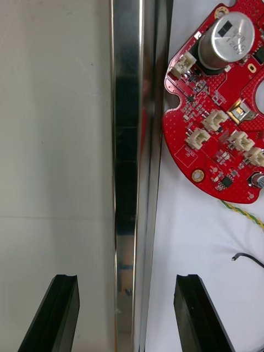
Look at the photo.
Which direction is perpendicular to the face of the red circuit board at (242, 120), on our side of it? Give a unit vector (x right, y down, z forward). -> [0.06, 0.25, -0.97]
